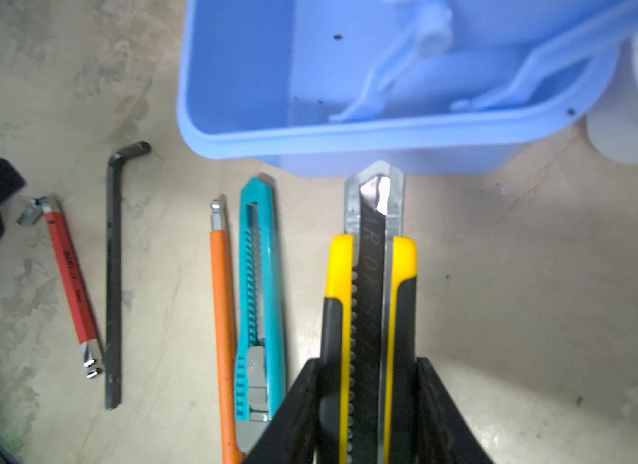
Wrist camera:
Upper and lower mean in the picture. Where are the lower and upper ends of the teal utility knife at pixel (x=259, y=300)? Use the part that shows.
(x=260, y=448) and (x=259, y=178)
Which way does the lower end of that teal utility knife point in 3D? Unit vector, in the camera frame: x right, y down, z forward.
(0.04, 0.98, -0.17)
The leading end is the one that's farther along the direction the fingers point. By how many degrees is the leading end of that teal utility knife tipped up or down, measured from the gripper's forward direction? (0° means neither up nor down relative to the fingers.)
up by 53°
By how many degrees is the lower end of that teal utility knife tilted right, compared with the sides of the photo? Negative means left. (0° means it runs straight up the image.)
0
